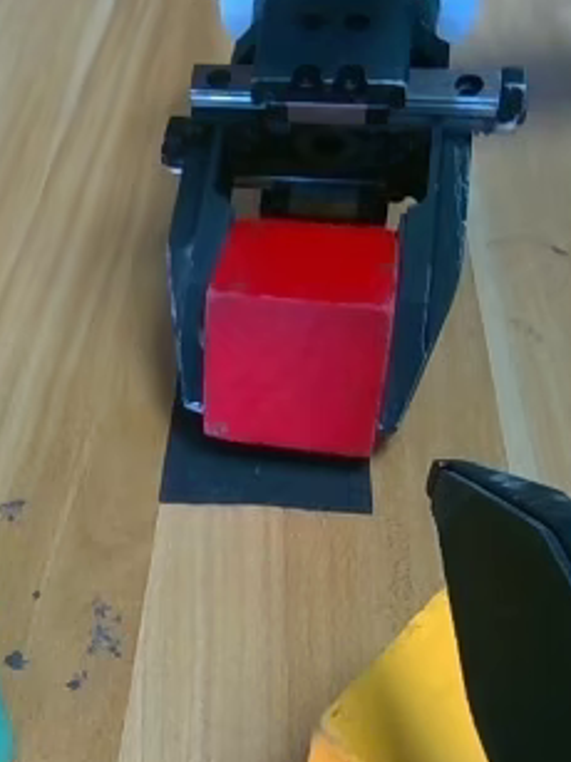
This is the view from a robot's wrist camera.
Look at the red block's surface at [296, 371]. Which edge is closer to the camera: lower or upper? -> The upper edge
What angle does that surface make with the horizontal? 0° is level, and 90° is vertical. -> 80°
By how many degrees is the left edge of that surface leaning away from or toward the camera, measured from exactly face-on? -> Away from the camera by 5°
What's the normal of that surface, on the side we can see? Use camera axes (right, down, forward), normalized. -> x=-0.09, y=0.51, z=-0.86
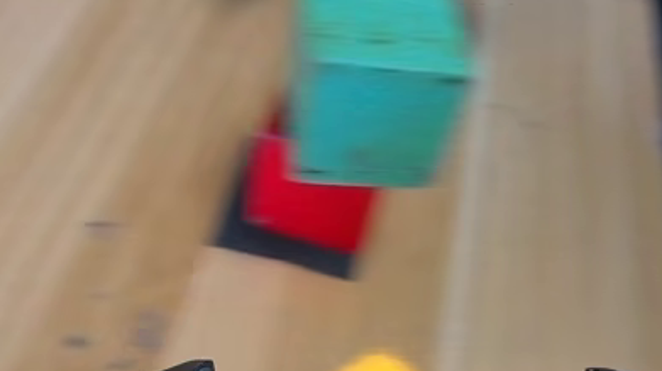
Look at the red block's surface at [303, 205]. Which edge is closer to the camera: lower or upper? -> The upper edge
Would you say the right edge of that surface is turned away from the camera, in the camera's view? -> Nope
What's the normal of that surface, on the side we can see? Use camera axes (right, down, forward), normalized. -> x=-0.19, y=0.62, z=-0.76
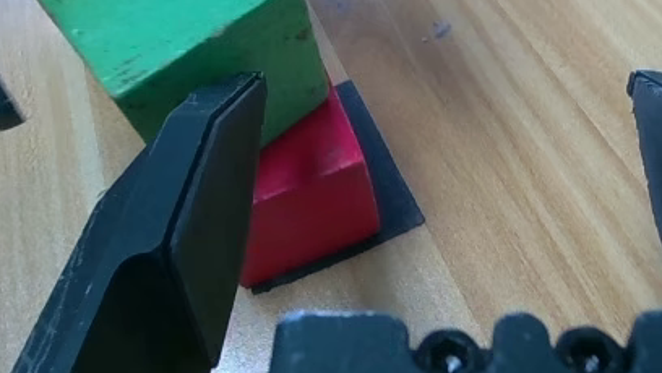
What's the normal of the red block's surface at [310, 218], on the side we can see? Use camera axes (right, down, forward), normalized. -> x=0.32, y=0.79, z=-0.53
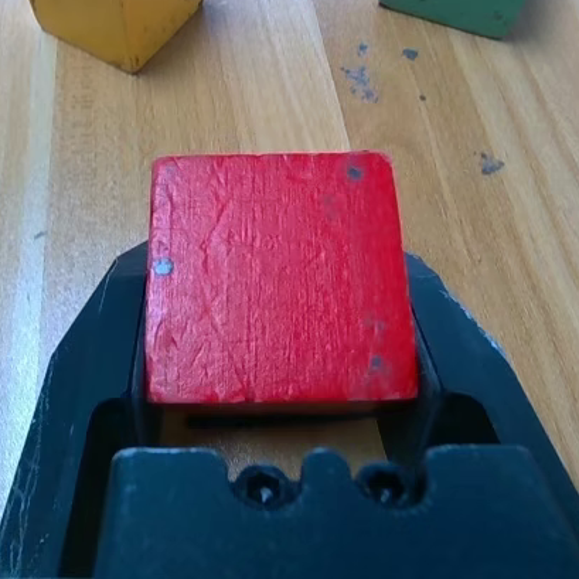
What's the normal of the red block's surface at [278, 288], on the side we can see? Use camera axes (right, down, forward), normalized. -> x=0.08, y=-0.26, z=-0.96
